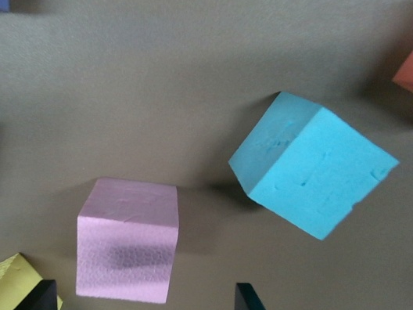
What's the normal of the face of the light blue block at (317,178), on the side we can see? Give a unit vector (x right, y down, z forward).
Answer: [0.13, 0.31, -0.94]
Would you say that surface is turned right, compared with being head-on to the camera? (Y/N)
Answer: Y
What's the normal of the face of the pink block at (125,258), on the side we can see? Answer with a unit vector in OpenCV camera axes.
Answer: [0.13, 0.29, -0.95]
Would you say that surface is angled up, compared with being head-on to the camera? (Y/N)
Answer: N
